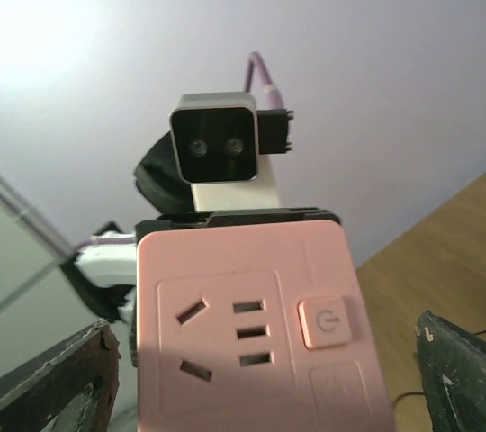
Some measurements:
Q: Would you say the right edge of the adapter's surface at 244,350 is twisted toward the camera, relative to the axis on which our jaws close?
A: No
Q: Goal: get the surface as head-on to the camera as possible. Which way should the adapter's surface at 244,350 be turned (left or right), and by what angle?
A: Turn it left by 6 deg
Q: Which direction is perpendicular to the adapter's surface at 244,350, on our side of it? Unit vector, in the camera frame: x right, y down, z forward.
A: x=0.11, y=-0.44, z=-0.89
